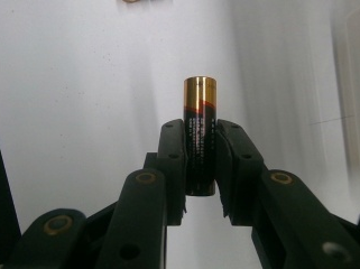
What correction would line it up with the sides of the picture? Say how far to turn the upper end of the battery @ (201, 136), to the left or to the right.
turn it left by 1 degree
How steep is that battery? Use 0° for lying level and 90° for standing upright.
9 degrees
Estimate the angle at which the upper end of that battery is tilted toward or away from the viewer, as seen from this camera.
away by 5 degrees
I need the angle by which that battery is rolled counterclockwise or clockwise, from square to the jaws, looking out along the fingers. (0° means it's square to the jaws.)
CW by 1 degree
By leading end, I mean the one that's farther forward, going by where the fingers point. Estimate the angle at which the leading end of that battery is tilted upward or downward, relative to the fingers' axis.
up by 67 degrees
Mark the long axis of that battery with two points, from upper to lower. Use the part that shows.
(202, 76) and (200, 195)
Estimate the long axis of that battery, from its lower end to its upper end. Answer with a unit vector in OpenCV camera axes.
[0.02, -1.00, 0.09]
